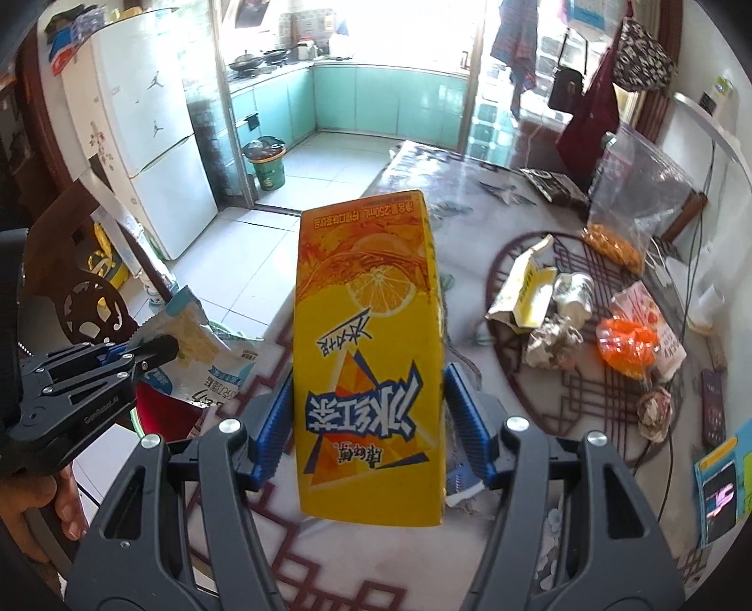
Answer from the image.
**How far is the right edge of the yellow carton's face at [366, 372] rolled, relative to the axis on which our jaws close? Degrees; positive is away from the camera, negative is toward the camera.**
-13

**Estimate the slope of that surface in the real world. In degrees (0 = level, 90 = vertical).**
25°

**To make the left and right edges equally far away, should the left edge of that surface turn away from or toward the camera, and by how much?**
turn it toward the camera by 15°

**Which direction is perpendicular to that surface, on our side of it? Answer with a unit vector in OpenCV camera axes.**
x=-0.22, y=-0.25, z=-0.94

